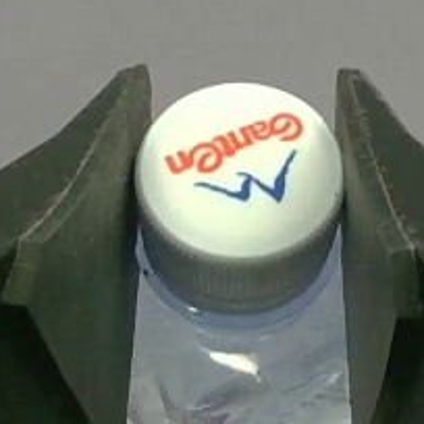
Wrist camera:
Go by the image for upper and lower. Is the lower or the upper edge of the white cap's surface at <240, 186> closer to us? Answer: lower
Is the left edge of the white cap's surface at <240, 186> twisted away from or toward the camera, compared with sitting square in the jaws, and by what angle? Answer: 3° toward
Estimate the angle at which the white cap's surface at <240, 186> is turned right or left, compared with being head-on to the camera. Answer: 0°
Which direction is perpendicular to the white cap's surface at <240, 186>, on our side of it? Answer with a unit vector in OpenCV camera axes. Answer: x=-0.02, y=-0.43, z=-0.90
